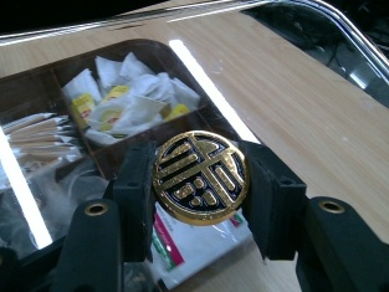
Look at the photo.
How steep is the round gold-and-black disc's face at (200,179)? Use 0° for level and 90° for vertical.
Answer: 7 degrees.
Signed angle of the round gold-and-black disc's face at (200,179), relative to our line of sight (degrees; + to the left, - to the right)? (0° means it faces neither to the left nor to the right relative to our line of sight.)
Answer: 1
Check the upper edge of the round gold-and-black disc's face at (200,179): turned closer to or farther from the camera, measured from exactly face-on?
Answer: Farther from the camera.
